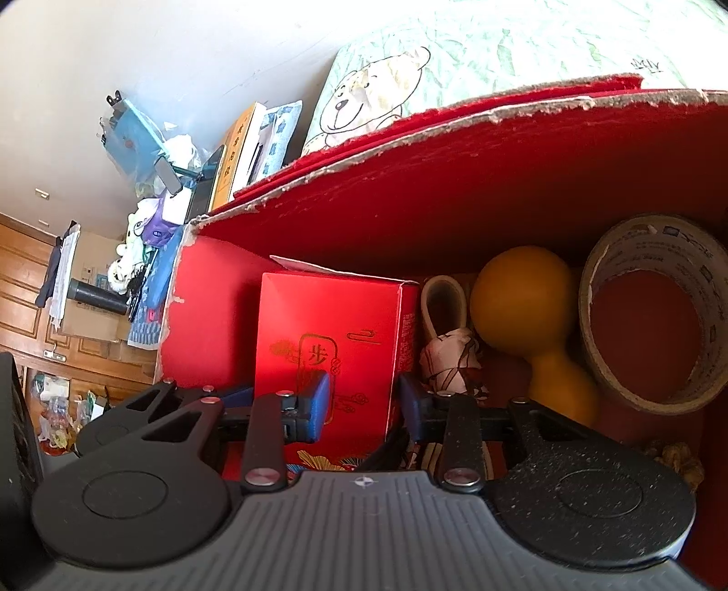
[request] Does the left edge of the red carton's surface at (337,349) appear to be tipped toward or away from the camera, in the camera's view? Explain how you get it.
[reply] Normal (right, down, forward): (-0.32, -0.09, -0.94)
Result: away
